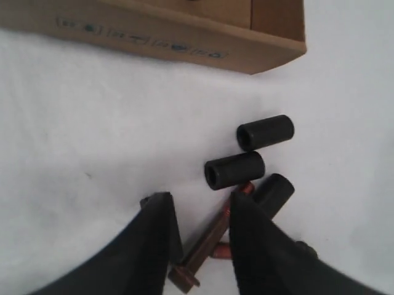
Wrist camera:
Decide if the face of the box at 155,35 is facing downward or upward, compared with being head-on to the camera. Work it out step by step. Normal (right, down, forward): (-0.07, 1.00, -0.06)
Result: Down.
